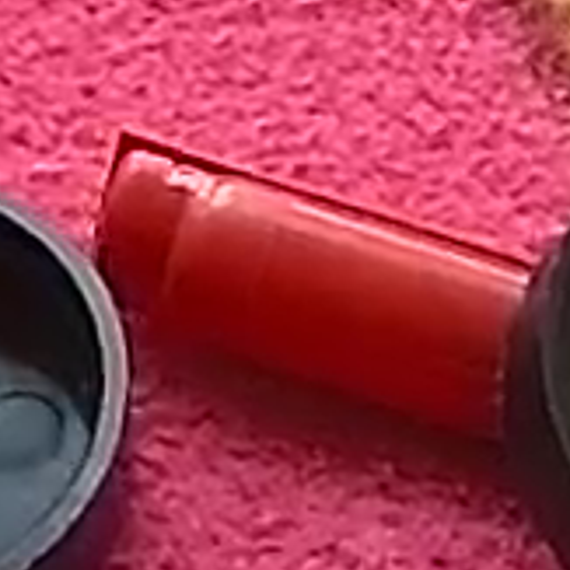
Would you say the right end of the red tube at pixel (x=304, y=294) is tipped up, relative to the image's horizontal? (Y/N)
N
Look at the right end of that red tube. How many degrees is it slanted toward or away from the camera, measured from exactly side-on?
8 degrees toward
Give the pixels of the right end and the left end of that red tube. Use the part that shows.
(x=523, y=374) and (x=86, y=212)
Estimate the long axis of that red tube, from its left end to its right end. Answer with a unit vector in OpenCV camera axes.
[0.93, 0.34, -0.14]
